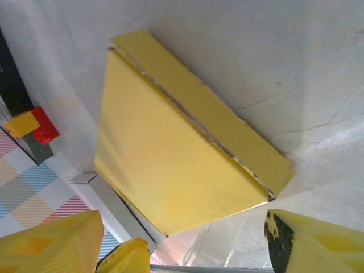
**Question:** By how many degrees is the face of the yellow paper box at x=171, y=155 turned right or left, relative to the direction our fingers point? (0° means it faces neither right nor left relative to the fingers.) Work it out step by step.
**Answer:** Normal (right, down, forward): [-0.58, 0.55, -0.60]
Fingers: [-0.01, -0.44, 0.90]
Result: left by 37 degrees

